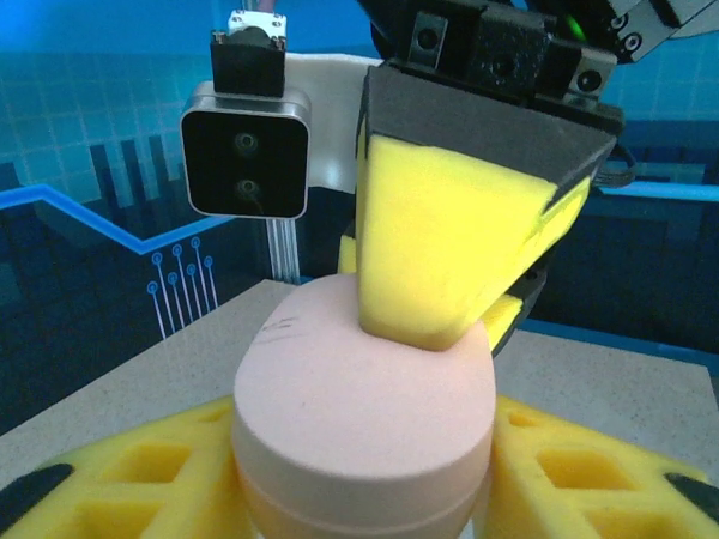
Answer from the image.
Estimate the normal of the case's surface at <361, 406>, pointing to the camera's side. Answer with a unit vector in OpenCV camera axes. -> [0.06, -0.87, -0.49]
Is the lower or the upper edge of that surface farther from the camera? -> upper
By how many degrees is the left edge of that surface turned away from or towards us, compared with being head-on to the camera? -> 5 degrees towards
